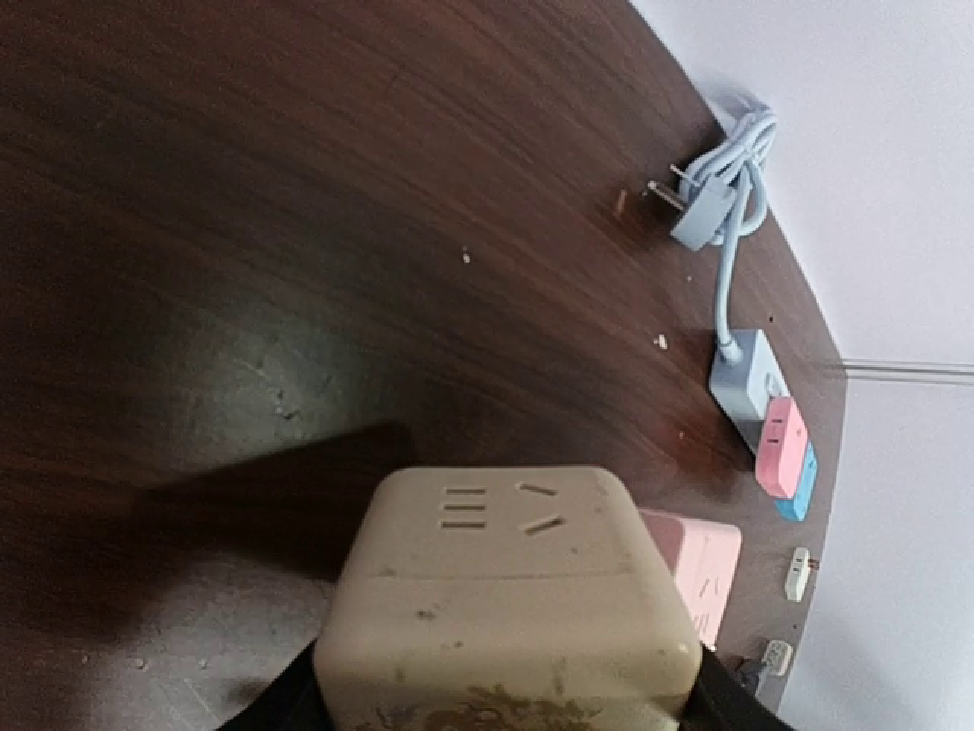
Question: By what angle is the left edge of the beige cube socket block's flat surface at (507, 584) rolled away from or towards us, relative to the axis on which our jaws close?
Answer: 0°

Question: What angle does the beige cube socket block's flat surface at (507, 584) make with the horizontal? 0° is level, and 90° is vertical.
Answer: 82°

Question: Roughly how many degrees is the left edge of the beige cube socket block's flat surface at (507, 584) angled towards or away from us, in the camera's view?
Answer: towards by 1°

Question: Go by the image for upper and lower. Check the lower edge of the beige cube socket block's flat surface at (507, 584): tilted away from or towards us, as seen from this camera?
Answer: towards

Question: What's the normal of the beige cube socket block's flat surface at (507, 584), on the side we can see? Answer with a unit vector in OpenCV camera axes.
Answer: x=0.00, y=-0.97, z=-0.23

